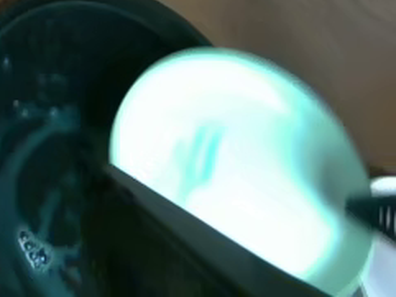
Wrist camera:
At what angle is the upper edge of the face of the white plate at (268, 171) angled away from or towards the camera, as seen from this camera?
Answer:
Away by 3 deg
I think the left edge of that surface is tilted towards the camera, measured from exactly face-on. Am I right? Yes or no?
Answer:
Yes
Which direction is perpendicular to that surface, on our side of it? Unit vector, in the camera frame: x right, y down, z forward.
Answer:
[0.35, -0.06, -0.93]
